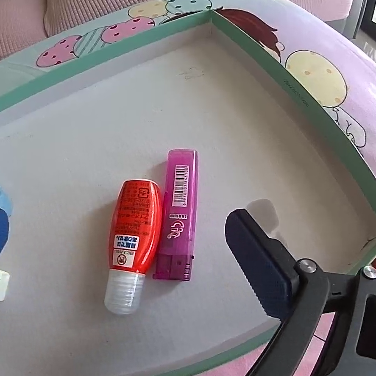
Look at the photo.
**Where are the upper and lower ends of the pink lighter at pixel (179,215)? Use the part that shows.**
(182,149) and (173,280)

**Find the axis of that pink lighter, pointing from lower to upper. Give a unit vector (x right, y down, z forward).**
[0.02, -0.92, 0.39]

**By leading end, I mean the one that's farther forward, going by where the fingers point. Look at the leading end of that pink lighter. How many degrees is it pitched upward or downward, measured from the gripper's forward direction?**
up by 42 degrees

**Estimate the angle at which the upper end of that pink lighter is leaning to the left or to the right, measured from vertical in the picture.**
right by 4 degrees

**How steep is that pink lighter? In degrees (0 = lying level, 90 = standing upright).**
1 degree

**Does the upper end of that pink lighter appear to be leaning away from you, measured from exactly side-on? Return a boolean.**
true

